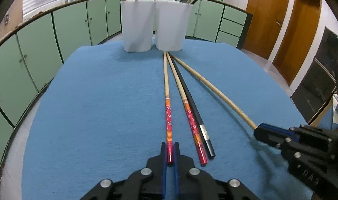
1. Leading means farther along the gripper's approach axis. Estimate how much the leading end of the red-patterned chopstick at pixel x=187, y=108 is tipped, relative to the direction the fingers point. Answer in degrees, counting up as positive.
37
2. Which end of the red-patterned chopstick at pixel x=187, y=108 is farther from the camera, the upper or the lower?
Upper.
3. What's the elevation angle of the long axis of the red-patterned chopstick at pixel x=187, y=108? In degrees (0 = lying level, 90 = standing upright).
1 degree.
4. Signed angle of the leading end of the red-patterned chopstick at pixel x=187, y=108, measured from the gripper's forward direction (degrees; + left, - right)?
12
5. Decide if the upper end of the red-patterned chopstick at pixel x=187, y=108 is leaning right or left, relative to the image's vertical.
Left.
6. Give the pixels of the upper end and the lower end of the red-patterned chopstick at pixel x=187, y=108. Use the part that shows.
x=167, y=52 and x=205, y=165
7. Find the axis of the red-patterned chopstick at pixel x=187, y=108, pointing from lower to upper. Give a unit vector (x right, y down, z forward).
[-0.17, -0.70, 0.69]
